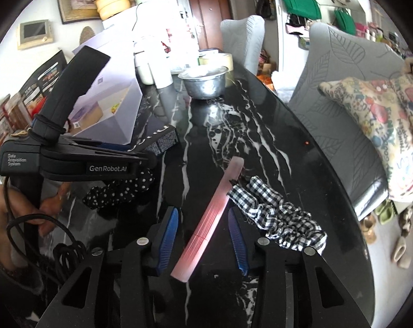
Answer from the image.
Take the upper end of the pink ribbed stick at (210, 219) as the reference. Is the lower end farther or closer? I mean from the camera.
closer
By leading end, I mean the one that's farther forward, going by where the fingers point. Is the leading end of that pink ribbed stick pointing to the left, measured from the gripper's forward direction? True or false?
false
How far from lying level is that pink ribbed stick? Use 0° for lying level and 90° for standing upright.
1 deg
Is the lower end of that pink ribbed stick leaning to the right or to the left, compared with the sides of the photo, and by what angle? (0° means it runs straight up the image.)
to the left by 25 deg
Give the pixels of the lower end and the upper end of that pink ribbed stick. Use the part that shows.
(179, 280) and (238, 156)
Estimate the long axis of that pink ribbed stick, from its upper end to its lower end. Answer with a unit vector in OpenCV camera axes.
[-0.41, 0.73, -0.55]
